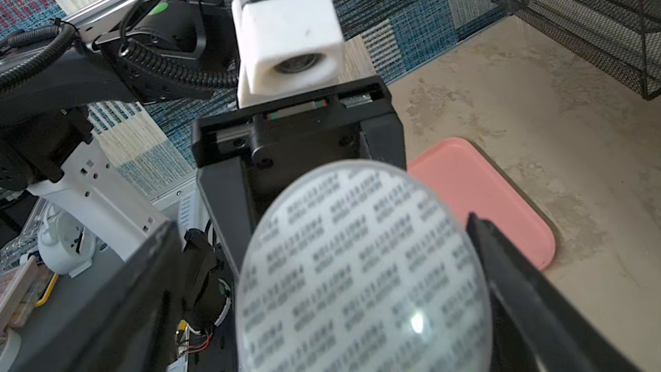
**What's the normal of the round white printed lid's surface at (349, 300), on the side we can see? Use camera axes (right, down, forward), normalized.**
x=-0.01, y=-0.25, z=-0.97

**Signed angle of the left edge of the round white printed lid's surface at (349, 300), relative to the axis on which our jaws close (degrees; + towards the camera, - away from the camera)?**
-1

